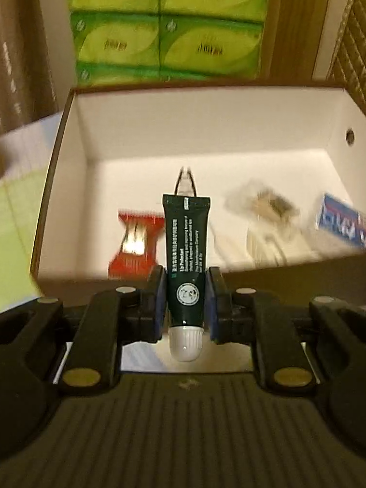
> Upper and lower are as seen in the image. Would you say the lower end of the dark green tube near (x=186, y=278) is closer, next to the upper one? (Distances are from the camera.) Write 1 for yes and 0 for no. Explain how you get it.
Ends: lower (x=186, y=360); upper (x=186, y=194)
Axis, upper to lower (right, down, forward): (0.00, 0.92, -0.40)
Result: 1
